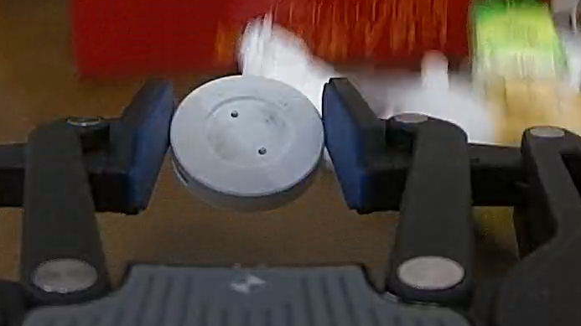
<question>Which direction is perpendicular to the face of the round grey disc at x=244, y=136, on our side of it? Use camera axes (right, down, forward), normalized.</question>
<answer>[0.02, -0.53, -0.85]</answer>
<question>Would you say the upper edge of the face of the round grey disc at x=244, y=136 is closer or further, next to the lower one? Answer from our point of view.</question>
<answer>further</answer>
